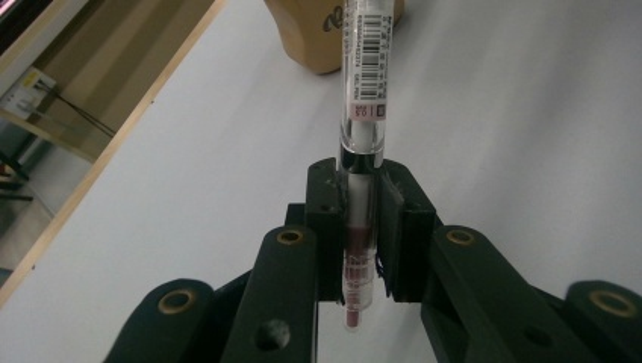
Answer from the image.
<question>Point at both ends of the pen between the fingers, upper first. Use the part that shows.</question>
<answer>column 368, row 0 and column 356, row 329</answer>
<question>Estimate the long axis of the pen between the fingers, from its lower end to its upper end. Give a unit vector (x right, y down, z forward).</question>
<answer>(-0.01, -0.94, -0.34)</answer>
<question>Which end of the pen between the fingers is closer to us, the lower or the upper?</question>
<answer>the upper end</answer>
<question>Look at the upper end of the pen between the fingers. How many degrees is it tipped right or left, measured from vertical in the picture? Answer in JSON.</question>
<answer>{"direction": "right", "degrees": 2}</answer>
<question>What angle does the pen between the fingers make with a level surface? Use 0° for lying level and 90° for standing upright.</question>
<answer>44 degrees</answer>
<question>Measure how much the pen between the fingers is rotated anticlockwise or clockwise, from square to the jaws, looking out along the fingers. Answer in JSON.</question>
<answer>{"direction": "none", "degrees": 0}</answer>
